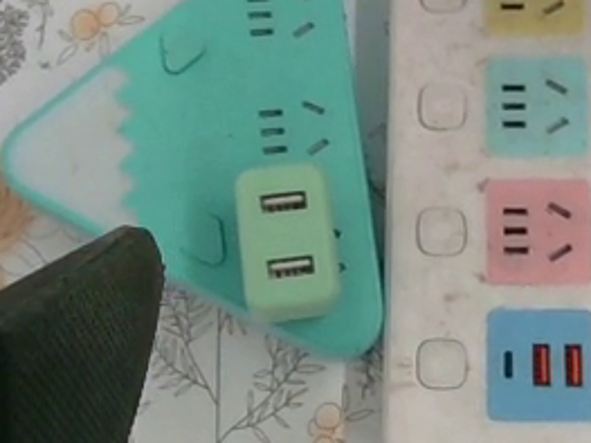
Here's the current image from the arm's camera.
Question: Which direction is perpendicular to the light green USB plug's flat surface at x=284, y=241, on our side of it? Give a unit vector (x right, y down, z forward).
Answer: [-0.11, -0.15, -0.98]

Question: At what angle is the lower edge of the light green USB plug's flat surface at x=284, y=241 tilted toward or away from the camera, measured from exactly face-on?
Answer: 7 degrees toward the camera

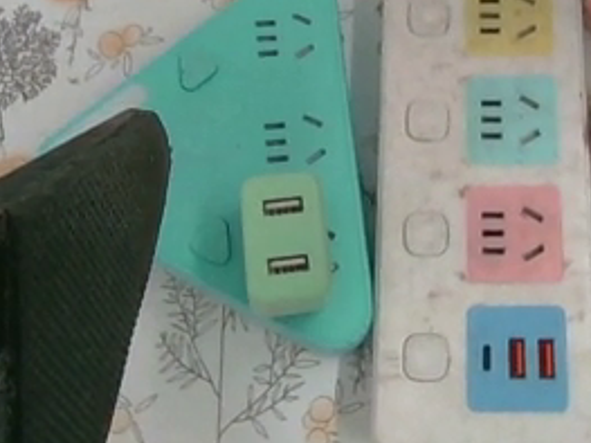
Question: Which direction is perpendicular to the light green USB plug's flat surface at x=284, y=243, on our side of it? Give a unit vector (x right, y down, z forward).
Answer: [-0.11, -0.17, -0.98]

